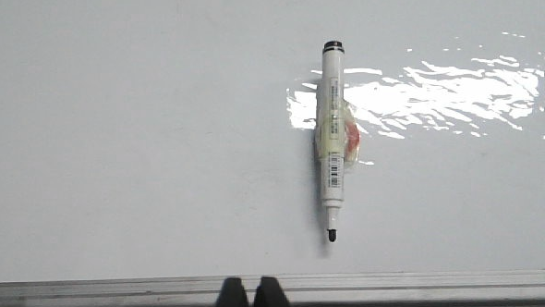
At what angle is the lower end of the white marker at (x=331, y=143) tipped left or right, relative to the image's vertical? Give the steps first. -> Ends: lower (x=333, y=241); upper (x=330, y=41)
Result: 1 deg right.
